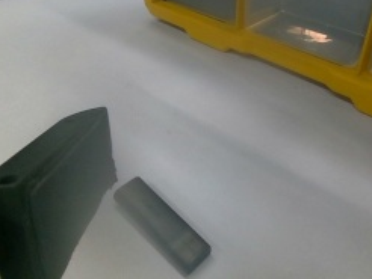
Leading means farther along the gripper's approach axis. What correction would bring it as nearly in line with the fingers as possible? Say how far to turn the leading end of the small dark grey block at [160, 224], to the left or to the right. turn it 49° to the right
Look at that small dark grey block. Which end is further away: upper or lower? the upper end
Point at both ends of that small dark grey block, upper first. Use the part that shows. [123, 184] and [199, 265]
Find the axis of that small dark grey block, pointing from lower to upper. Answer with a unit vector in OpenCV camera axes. [-0.65, -0.53, 0.54]
